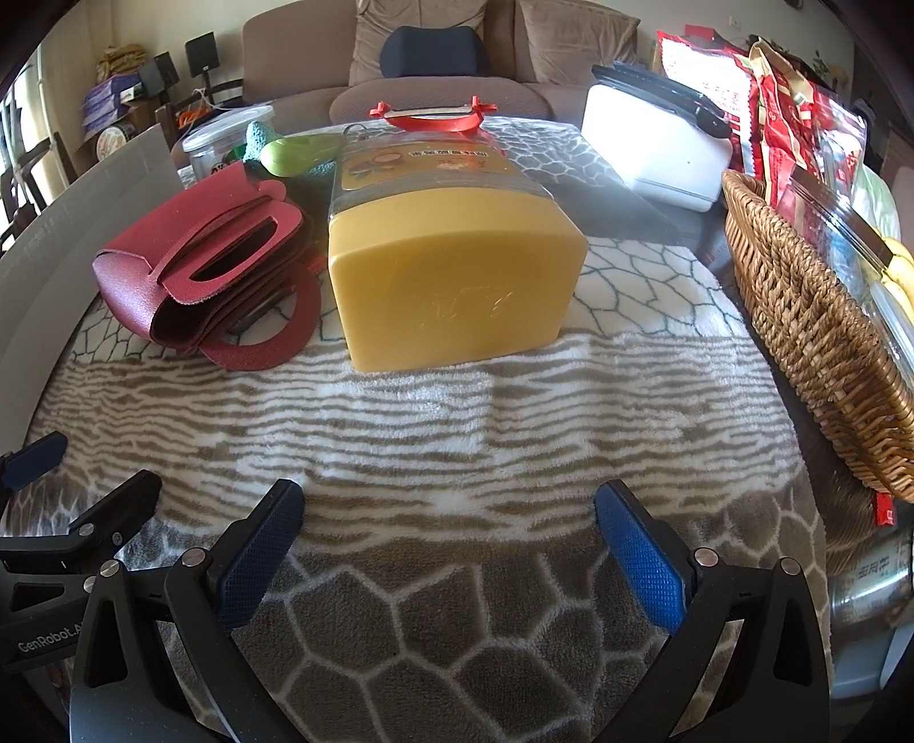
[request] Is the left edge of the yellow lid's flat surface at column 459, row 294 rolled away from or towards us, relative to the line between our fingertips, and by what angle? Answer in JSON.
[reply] {"direction": "towards", "degrees": 13}
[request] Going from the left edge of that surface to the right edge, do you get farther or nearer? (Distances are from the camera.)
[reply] Farther
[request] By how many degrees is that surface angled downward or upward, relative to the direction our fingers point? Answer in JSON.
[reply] {"direction": "down", "degrees": 38}
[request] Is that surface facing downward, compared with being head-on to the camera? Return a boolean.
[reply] True
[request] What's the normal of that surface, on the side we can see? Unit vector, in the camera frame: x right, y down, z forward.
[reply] x=0.23, y=0.76, z=-0.61
